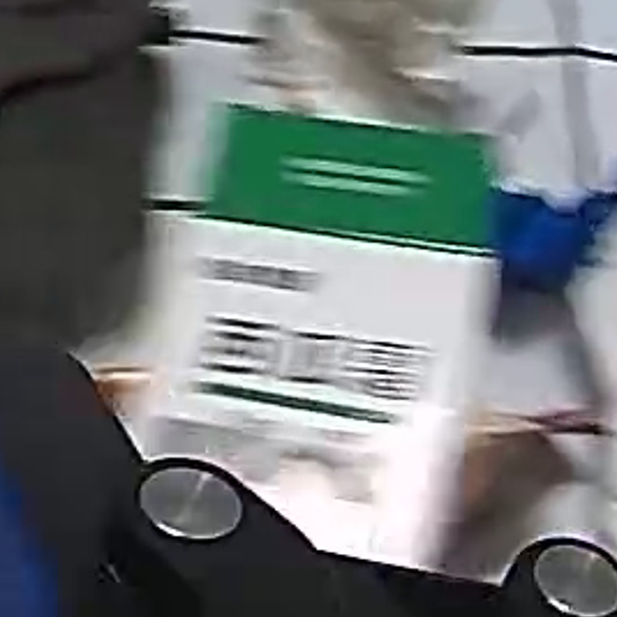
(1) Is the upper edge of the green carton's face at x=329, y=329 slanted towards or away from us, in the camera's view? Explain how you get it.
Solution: Normal (right, down, forward): x=0.07, y=-0.46, z=-0.88
Result: away
